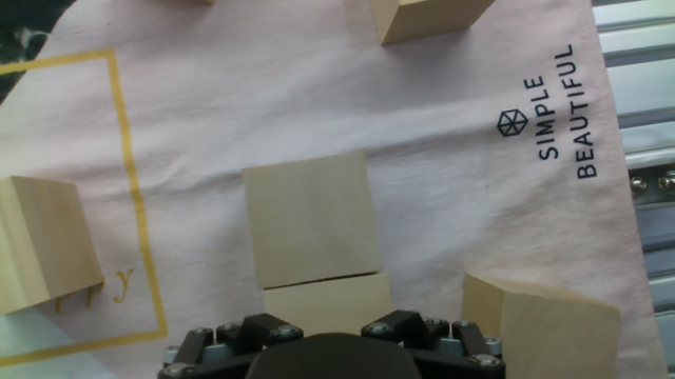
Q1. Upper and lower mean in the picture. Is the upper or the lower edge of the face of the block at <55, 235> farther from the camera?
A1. upper

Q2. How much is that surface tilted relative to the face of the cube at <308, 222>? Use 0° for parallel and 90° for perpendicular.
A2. 89 degrees

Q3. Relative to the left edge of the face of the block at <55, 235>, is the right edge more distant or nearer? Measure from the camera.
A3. more distant

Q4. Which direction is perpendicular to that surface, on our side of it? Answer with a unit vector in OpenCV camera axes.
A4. (0.95, -0.30, 0.05)

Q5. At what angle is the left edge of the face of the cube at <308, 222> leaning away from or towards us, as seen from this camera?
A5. 0 degrees

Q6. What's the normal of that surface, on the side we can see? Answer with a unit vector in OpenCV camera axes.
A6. (0.06, -0.04, -1.00)

